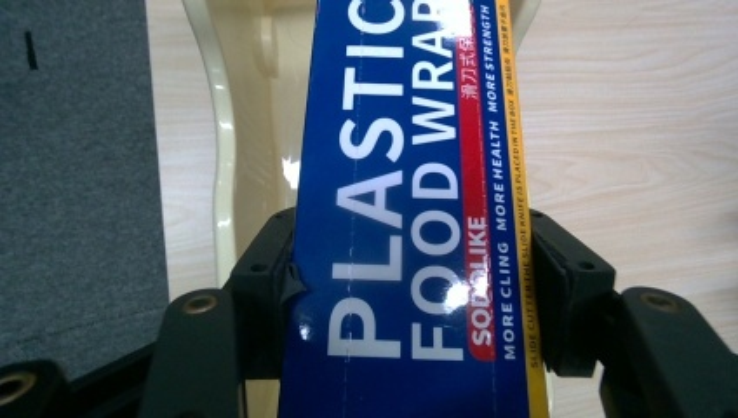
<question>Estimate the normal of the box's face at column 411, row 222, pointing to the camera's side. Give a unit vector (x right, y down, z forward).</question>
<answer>x=-0.01, y=-0.30, z=-0.95</answer>
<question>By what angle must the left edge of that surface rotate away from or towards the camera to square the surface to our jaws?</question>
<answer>0 degrees</answer>
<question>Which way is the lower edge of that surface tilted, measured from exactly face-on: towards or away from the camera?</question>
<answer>Towards the camera</answer>
